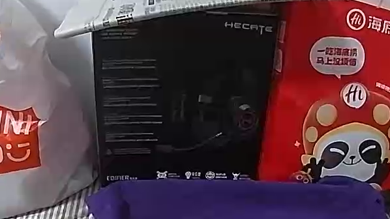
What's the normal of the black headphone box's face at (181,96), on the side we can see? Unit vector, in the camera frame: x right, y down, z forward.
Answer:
x=0.12, y=0.34, z=-0.93
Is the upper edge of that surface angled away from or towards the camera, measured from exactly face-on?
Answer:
Towards
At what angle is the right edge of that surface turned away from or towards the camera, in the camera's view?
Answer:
Away by 6 degrees
